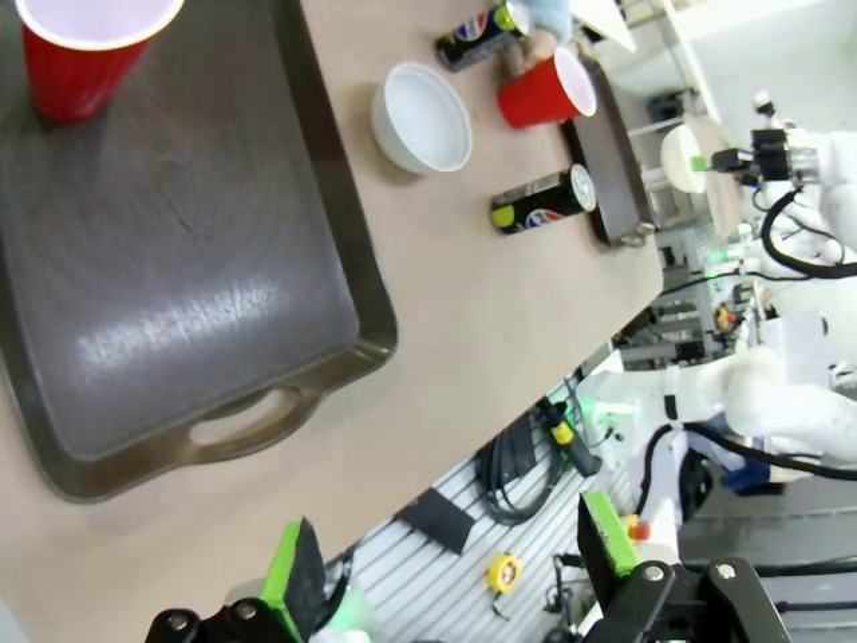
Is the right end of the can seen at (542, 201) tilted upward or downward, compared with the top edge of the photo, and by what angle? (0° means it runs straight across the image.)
upward by 19°
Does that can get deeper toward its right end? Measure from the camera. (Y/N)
N
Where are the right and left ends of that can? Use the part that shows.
(593, 184) and (491, 219)
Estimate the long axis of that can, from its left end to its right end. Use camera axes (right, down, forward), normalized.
x=0.70, y=-0.15, z=-0.70
